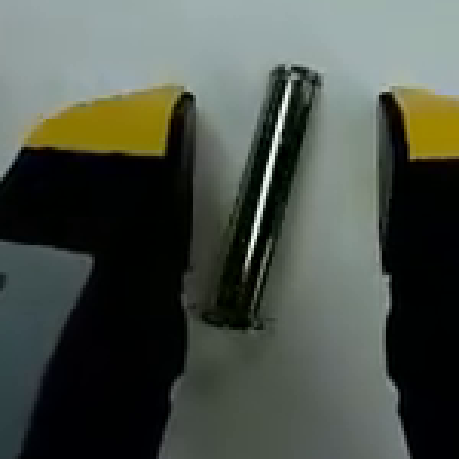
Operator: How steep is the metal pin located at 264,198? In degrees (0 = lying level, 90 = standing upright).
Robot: 2 degrees.
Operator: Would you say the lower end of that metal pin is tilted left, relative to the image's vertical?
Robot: Yes.
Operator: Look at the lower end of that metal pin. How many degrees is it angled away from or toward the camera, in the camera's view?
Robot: Toward by 3 degrees.
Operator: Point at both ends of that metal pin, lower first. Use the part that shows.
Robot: 229,329 and 296,64
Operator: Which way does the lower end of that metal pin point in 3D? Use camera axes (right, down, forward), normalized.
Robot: x=-0.24, y=0.97, z=0.01
